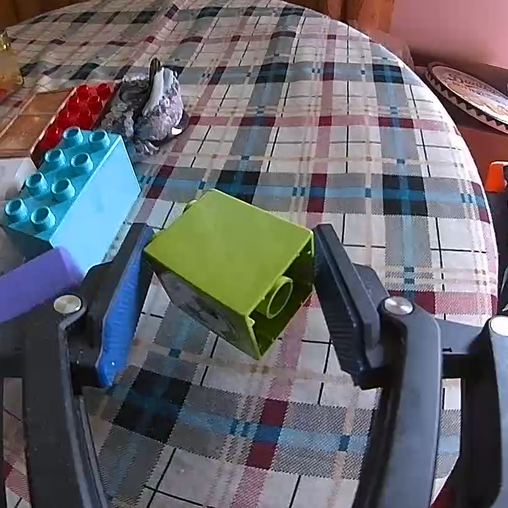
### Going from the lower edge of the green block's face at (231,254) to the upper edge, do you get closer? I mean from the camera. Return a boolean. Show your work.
Normal (right, down, forward): x=-0.11, y=-0.58, z=-0.80
Result: False

